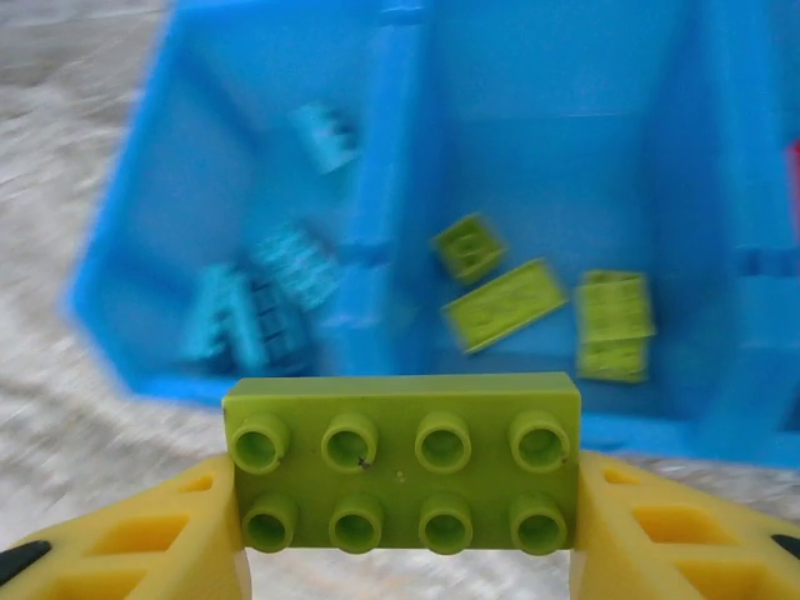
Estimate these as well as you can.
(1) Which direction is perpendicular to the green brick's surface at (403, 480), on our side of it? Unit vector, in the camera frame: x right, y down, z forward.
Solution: [-0.08, 0.19, -0.98]
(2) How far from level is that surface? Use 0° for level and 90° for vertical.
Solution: 32 deg
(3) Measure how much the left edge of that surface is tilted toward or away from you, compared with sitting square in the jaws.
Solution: Away by 4 deg
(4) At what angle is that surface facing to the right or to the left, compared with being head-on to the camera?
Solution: Left by 5 deg
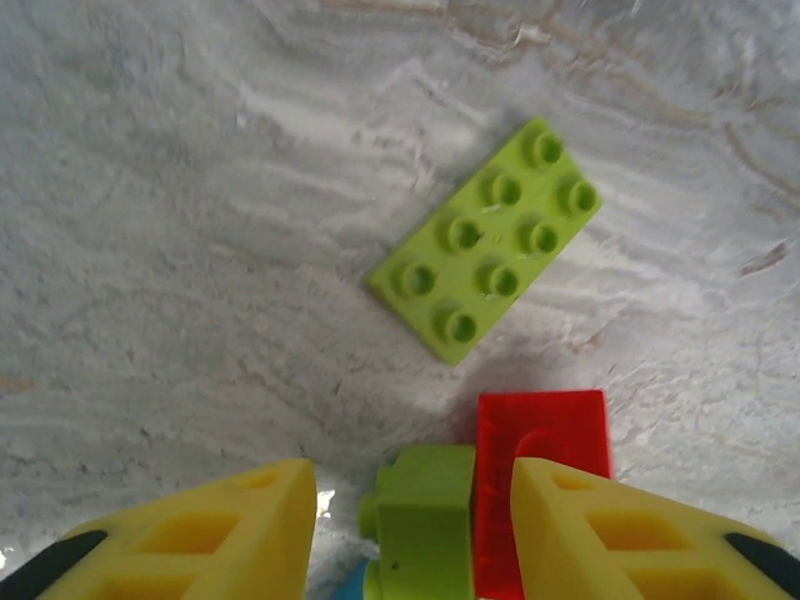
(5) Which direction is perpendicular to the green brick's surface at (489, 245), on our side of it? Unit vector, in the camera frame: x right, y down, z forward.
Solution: [0.30, 0.05, -0.95]
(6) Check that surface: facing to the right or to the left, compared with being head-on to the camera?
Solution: Right
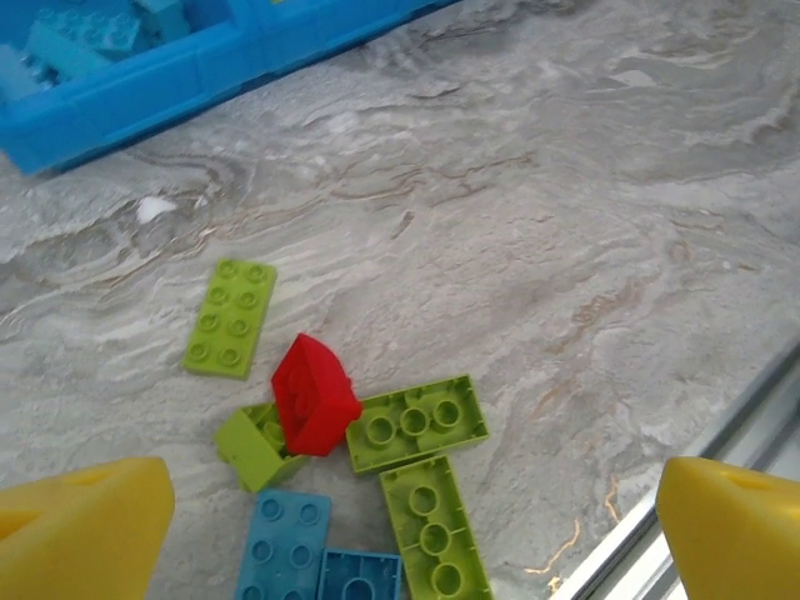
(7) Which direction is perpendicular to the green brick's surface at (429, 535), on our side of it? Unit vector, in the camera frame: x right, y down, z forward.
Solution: [0.06, -0.47, -0.88]
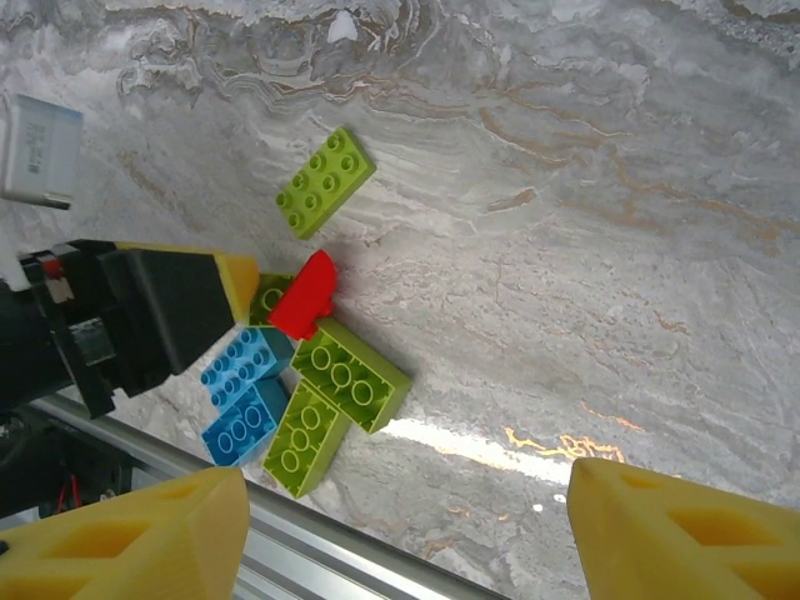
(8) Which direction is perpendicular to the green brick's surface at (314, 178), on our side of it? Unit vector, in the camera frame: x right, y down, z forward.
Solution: [-0.50, 0.03, -0.87]
